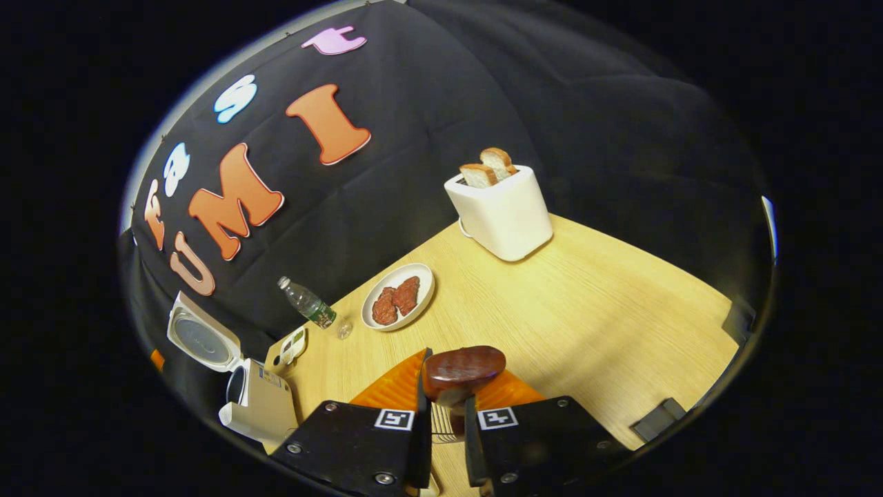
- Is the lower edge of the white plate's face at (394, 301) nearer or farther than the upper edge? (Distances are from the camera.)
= nearer
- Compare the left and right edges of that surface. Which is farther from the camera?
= left
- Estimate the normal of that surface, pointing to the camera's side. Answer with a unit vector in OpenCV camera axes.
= x=-0.51, y=-0.73, z=-0.46
